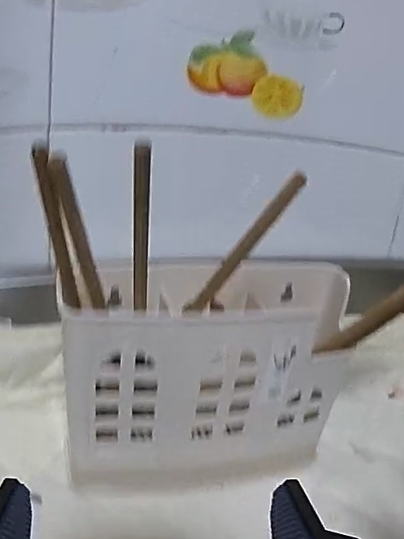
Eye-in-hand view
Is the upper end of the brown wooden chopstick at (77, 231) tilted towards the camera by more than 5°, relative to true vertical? yes
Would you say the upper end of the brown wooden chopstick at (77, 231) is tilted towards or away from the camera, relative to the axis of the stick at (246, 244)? towards the camera
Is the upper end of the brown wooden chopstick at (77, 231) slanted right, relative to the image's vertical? no
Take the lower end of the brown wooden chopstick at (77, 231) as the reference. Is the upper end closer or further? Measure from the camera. closer
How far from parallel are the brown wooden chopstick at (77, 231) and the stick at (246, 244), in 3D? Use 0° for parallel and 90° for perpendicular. 43°
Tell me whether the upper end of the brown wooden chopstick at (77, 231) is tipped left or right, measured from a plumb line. left
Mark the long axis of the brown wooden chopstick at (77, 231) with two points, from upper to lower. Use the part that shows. (53, 153) and (101, 310)
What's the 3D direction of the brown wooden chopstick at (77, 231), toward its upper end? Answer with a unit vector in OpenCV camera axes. x=-0.05, y=-0.70, z=-0.71
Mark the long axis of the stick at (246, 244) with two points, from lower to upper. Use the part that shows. (190, 315) and (302, 173)
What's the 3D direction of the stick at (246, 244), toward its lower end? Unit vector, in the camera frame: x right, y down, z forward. x=-0.57, y=0.75, z=0.33
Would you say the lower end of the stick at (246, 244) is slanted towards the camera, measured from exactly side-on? no
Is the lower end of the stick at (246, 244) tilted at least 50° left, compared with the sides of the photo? no
